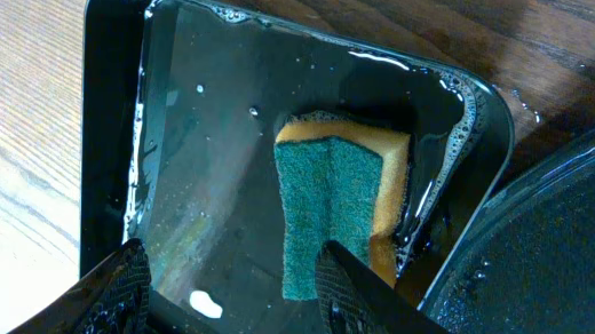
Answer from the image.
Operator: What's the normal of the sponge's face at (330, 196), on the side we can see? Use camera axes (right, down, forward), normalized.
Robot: x=-0.26, y=0.35, z=-0.90
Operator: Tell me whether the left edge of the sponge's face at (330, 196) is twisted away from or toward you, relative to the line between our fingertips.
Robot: away
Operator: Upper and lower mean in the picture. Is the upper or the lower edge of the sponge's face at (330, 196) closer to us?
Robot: the upper edge
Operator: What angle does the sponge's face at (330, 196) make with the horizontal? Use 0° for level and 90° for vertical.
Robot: 4 deg
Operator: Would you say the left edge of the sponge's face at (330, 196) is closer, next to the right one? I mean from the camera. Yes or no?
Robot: no
